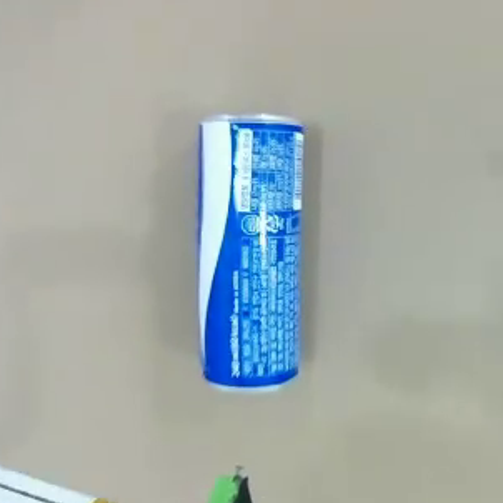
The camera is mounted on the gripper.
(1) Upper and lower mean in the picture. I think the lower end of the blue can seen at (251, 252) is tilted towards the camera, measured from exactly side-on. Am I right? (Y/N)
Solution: N
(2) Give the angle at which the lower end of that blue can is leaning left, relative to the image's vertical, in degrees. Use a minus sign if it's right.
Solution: 2
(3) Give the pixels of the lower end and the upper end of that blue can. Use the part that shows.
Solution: (250, 389) and (258, 115)
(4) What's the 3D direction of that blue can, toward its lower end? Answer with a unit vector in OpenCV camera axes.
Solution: [-0.03, 0.99, 0.14]
